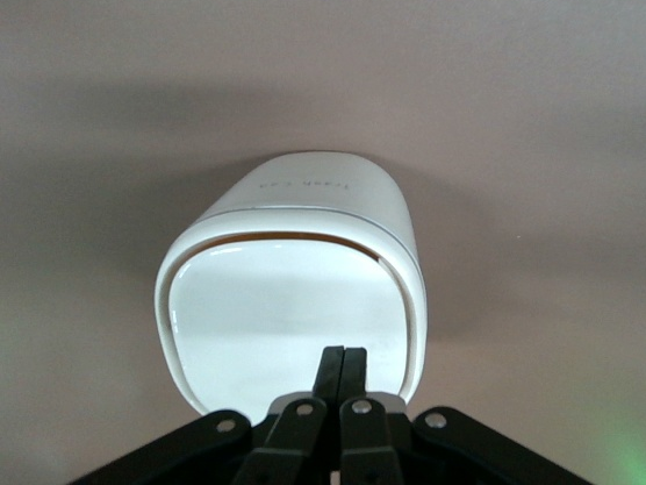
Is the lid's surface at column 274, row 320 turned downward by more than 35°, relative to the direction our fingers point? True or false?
False.
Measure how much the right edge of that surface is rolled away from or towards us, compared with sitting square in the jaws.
1° towards.
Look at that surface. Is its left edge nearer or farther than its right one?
Farther.
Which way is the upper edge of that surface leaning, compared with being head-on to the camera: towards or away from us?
Towards.
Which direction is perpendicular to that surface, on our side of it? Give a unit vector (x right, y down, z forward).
x=-0.12, y=0.46, z=-0.88
